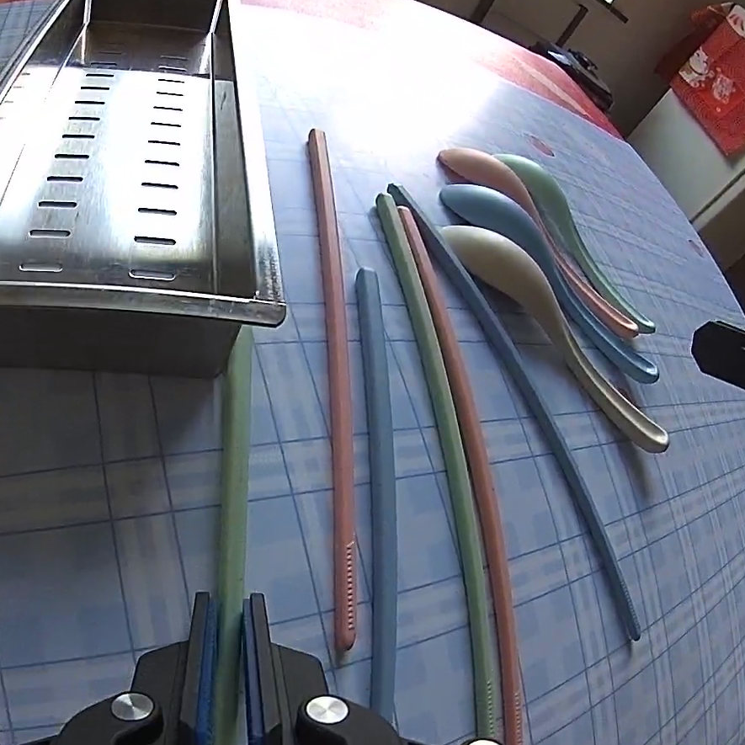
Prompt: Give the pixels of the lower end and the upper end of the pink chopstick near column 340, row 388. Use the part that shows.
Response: column 343, row 650 and column 315, row 129

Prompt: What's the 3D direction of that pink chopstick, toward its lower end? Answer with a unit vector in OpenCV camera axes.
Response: x=0.07, y=0.86, z=-0.51

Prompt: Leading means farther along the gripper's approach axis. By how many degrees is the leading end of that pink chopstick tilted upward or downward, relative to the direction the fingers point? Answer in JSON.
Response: {"direction": "up", "degrees": 55}

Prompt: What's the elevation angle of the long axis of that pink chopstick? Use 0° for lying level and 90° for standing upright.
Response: 1°

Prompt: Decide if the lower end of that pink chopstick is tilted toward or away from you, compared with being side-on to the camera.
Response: toward

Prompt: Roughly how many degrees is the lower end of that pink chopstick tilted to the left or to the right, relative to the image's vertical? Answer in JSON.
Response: {"direction": "right", "degrees": 3}

